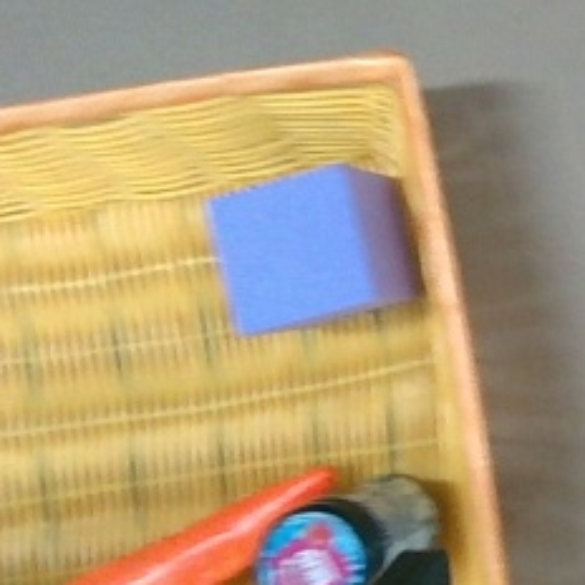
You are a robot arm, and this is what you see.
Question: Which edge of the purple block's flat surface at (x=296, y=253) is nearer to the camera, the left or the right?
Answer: right

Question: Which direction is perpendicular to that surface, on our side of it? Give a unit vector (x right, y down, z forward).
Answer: x=-0.46, y=0.00, z=-0.89

